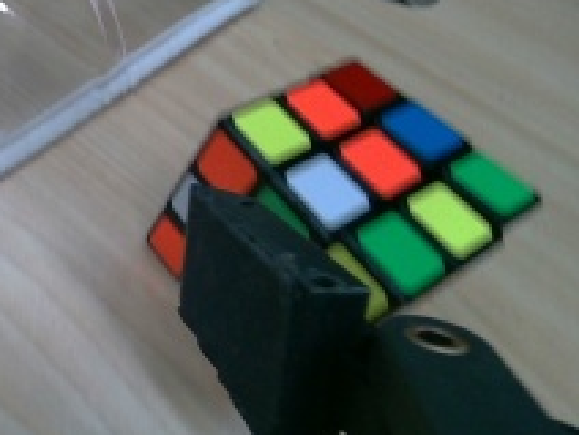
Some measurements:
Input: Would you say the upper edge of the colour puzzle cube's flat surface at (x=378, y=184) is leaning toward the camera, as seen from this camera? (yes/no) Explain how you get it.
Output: Normal (right, down, forward): x=0.44, y=-0.54, z=-0.72
Result: No.
